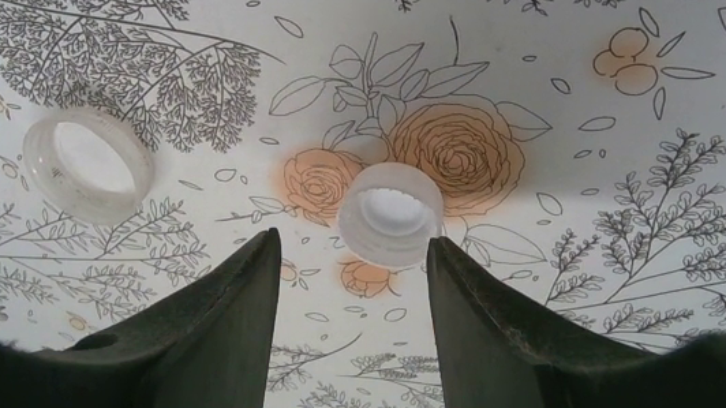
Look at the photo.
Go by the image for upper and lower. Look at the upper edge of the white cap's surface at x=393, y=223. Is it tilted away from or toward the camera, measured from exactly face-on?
Toward

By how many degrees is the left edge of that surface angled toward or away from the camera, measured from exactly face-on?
2 degrees away

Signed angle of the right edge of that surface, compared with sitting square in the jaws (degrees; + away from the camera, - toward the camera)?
-6

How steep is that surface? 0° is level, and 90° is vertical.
22 degrees

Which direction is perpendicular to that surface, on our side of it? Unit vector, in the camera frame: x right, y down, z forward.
(-0.09, 0.27, -0.96)

